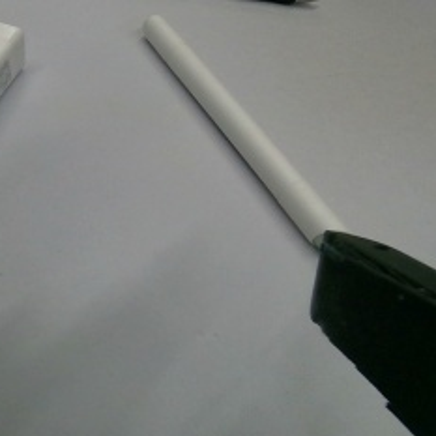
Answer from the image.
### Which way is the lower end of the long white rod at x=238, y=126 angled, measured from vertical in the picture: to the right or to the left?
right

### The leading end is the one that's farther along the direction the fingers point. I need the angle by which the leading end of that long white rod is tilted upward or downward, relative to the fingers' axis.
42° up

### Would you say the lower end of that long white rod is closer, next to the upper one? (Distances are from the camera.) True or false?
true

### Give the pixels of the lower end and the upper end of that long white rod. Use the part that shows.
x=330, y=238 and x=147, y=18

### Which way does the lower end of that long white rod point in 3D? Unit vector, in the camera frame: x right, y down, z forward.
[0.52, 0.79, -0.34]

